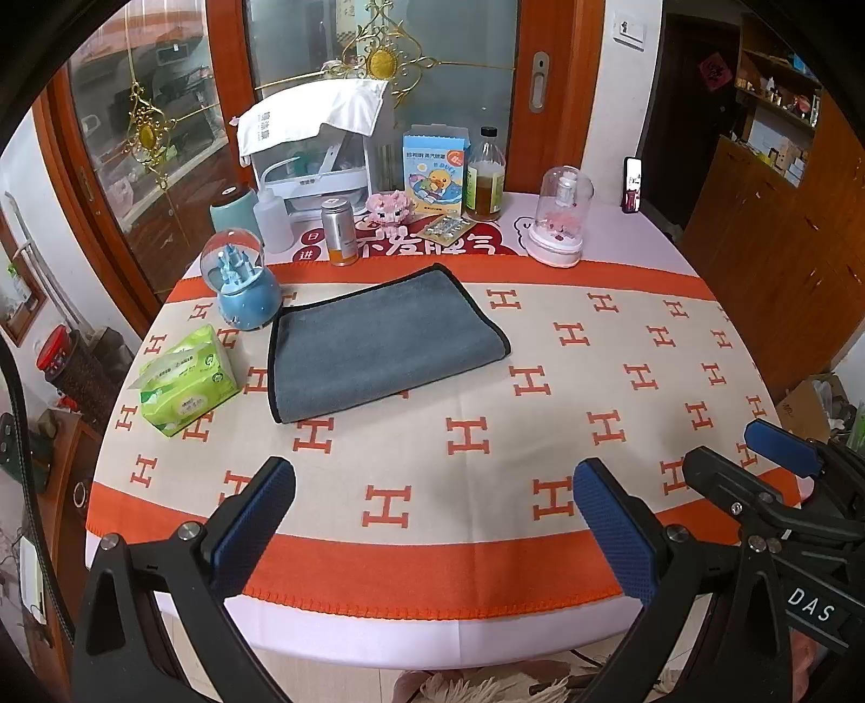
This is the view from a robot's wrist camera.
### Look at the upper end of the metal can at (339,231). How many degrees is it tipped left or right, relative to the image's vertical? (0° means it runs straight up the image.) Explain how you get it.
Ends: upper (335,198); lower (345,265)
Result: 8 degrees left.

